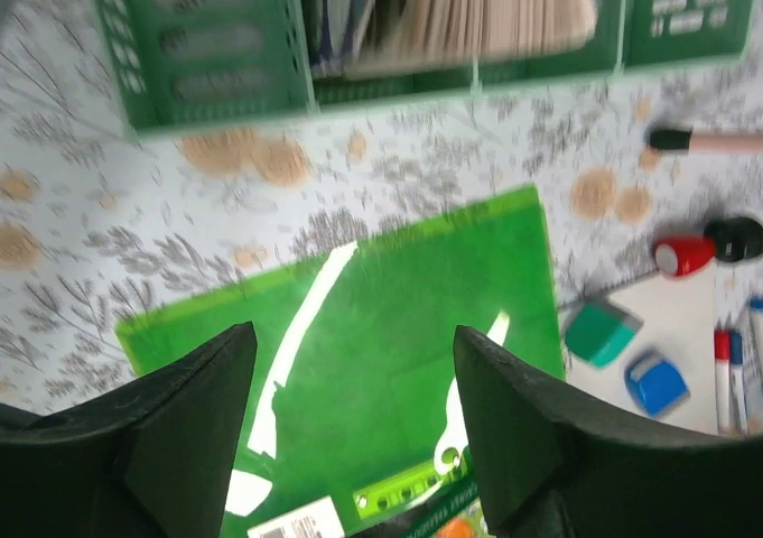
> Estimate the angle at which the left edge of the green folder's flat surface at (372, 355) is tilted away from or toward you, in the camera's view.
toward me by 16 degrees
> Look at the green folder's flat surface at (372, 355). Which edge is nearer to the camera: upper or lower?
the upper edge
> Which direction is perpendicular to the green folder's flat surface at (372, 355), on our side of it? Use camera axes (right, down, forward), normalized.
(0.27, 0.28, -0.92)
